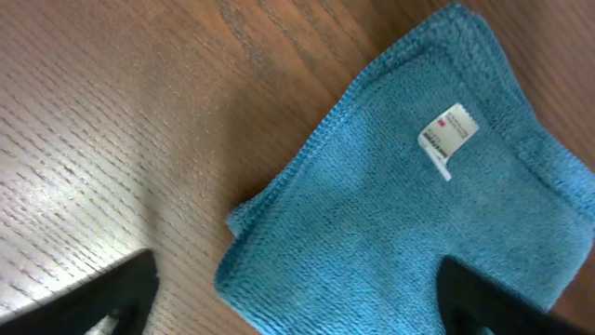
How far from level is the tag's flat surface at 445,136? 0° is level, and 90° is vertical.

1°

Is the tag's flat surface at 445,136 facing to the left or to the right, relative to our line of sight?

right

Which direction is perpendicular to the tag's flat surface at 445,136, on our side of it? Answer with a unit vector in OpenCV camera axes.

x=0.21, y=0.03, z=-0.98

